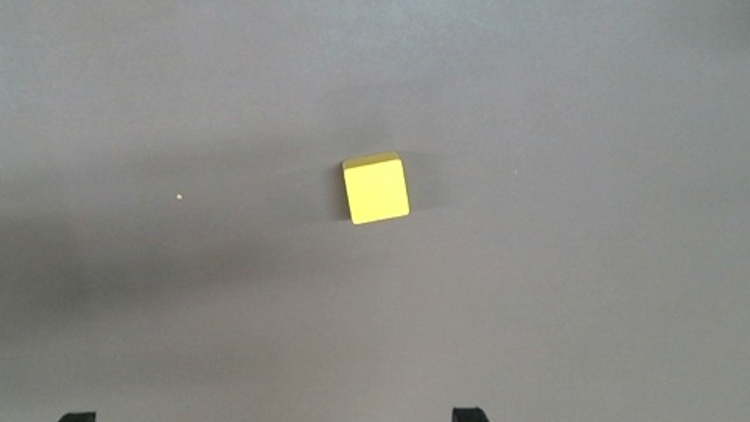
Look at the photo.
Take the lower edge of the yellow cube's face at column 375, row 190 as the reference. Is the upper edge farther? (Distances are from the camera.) nope
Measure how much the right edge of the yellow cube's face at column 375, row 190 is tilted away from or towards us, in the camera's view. away by 2°
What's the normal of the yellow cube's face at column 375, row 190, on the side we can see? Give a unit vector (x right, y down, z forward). x=0.04, y=0.31, z=-0.95
